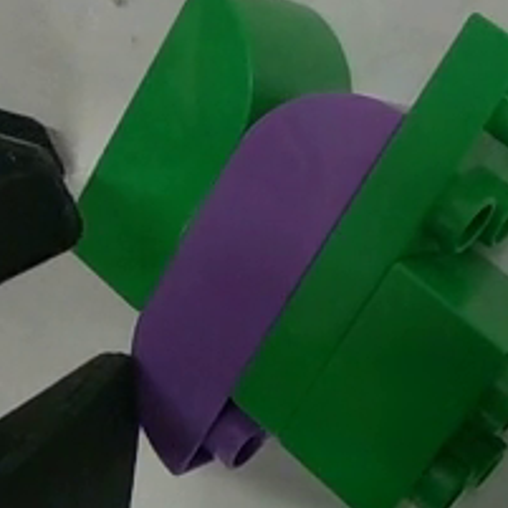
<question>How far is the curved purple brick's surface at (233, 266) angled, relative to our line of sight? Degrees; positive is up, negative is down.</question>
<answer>-6</answer>
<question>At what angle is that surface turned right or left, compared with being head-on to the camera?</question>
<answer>Left by 30°.</answer>
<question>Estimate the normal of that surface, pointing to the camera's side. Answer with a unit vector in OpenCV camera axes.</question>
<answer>x=-0.49, y=0.07, z=-0.87</answer>
